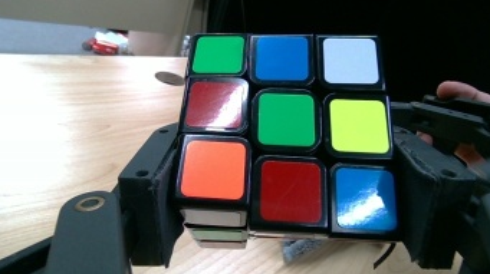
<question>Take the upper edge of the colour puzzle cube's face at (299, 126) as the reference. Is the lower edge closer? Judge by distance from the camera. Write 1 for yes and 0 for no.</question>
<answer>1</answer>
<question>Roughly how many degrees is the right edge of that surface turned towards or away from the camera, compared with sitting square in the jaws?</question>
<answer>Towards by 4 degrees.</answer>
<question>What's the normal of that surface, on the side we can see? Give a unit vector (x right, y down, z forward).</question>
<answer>(-0.07, -0.30, -0.95)</answer>
